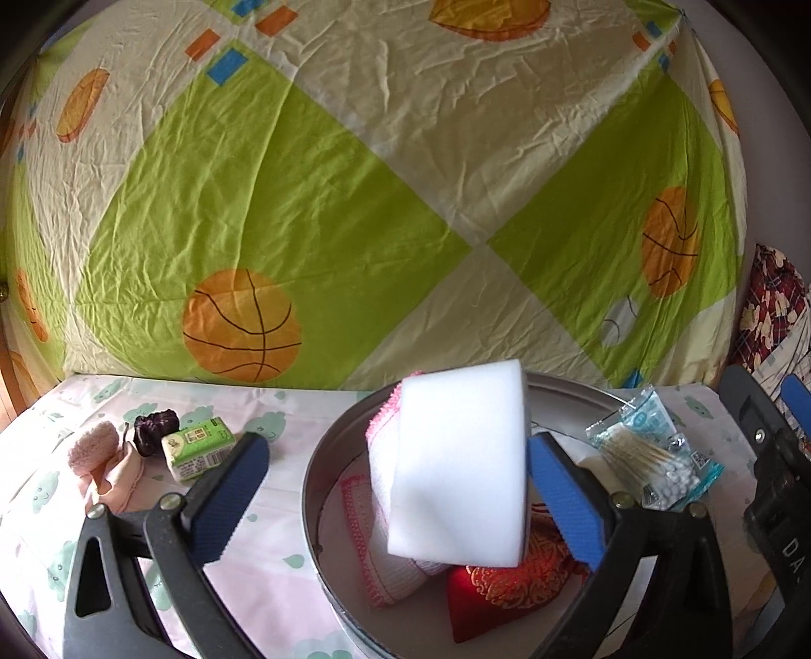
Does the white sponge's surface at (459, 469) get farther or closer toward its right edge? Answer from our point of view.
closer
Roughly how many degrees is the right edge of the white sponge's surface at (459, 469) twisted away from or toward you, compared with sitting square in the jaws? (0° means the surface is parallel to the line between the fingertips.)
34 deg toward
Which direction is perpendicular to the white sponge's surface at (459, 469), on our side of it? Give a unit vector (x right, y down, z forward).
(-0.53, -0.39, -0.75)
